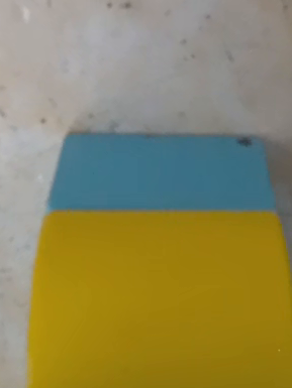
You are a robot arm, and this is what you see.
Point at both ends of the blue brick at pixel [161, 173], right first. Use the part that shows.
[274, 174] and [48, 173]

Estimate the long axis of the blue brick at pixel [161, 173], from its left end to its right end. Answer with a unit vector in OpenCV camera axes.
[1.00, 0.01, 0.00]

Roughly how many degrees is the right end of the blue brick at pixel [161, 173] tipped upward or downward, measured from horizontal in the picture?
0 degrees

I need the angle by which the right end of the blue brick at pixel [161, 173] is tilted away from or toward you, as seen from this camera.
away by 1 degree

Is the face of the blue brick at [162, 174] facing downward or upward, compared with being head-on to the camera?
up

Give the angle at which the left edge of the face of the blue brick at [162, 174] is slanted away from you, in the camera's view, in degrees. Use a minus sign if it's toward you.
-2

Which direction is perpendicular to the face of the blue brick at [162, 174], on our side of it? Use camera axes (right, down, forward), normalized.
[0.00, -0.86, -0.52]

